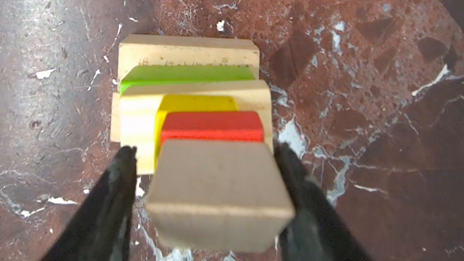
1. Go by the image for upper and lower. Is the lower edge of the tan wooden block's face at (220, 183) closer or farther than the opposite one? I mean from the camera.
Closer
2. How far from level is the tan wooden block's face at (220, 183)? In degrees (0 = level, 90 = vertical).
77°
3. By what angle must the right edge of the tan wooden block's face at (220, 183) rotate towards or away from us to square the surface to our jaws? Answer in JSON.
{"turn": "none", "degrees": 0}
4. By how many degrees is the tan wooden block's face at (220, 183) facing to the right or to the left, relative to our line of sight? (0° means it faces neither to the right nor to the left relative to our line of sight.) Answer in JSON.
{"direction": "right", "degrees": 2}
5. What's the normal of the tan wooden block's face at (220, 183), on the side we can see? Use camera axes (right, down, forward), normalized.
(0.04, -0.81, -0.58)
